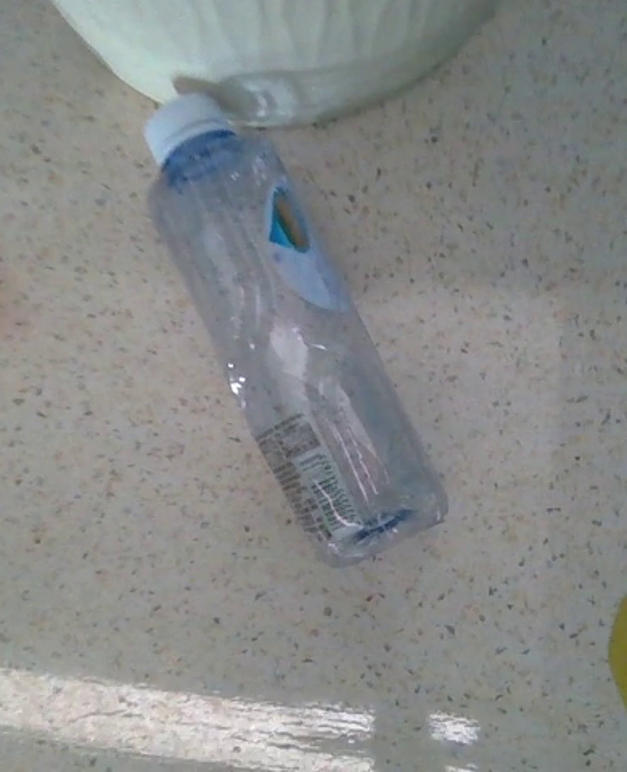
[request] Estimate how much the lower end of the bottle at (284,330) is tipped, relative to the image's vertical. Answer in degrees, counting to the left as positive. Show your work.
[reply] Ends: lower (390,546); upper (171,101)
Result: -26
